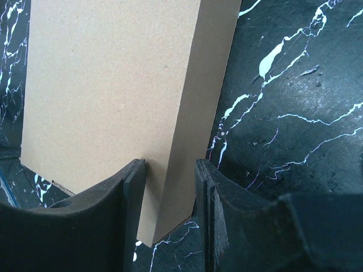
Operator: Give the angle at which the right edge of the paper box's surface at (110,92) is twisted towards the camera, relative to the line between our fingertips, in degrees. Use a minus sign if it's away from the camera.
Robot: 32
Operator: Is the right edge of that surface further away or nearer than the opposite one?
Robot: nearer
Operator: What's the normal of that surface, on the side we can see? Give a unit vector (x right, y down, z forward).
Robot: [-0.50, 0.05, -0.87]
